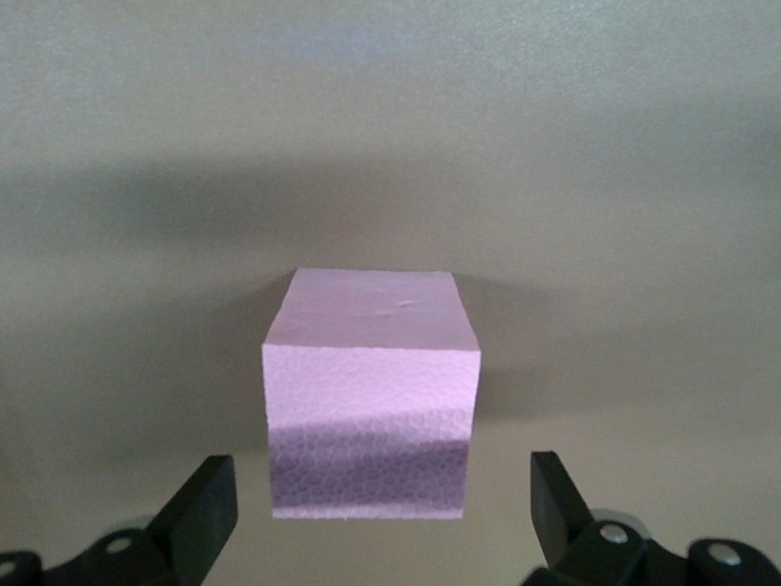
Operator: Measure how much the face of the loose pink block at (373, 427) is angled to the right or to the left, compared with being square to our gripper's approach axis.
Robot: right by 1 degree
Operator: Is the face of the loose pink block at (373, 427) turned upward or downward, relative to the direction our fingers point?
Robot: down
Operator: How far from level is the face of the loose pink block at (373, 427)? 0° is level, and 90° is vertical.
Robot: 3 degrees
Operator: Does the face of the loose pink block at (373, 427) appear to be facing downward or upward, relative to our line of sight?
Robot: down
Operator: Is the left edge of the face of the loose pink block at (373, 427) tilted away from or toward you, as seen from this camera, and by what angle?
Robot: away by 3 degrees
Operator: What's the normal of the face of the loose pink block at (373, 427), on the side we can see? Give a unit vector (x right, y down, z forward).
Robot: [-0.02, 0.31, -0.95]
